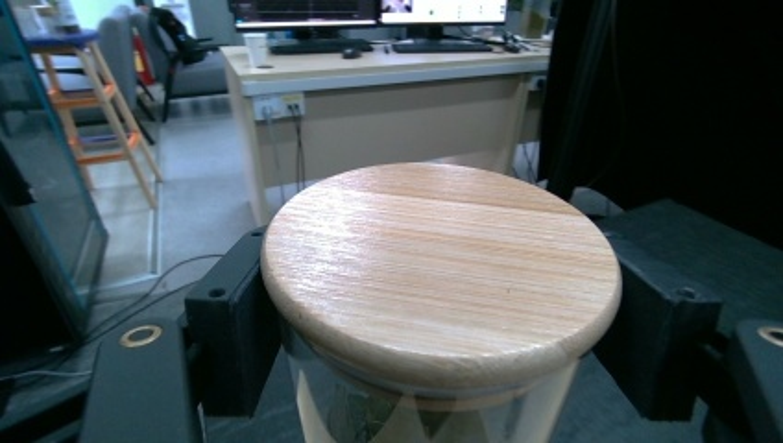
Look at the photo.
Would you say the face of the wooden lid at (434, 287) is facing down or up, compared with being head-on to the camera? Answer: Up
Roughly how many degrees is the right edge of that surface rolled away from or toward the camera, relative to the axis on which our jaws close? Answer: Away by 1 degree
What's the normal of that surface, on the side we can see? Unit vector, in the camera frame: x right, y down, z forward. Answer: x=0.02, y=-0.83, z=-0.56
